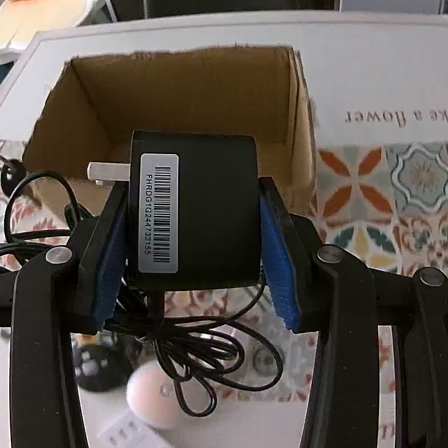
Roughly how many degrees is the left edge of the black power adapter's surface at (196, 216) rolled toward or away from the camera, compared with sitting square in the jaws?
4 deg toward the camera.
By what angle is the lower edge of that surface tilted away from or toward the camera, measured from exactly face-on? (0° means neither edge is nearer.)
3 deg toward the camera.
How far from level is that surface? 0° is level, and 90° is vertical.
26 deg.
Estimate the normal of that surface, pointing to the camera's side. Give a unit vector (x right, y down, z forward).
x=0.15, y=-0.03, z=-0.99
